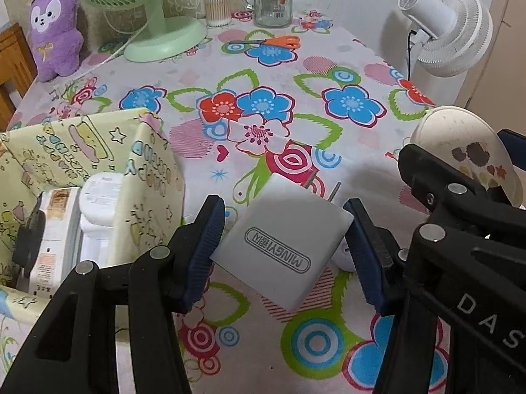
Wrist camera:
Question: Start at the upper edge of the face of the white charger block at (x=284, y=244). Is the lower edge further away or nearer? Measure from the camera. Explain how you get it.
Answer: Normal (right, down, forward): (-0.06, -0.39, -0.92)
Result: nearer

